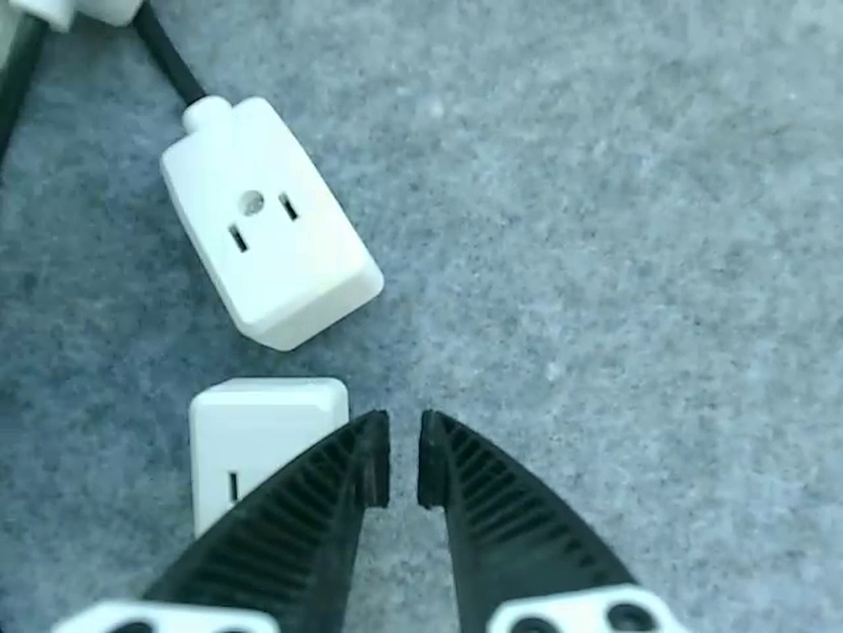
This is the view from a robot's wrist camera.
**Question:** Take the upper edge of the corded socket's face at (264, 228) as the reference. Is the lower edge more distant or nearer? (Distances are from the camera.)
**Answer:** nearer

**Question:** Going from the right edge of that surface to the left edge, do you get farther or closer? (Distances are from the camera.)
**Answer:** farther

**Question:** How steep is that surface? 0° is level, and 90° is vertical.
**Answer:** 7°

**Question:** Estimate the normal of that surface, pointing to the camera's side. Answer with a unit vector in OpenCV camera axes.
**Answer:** x=-0.10, y=-0.16, z=-0.98

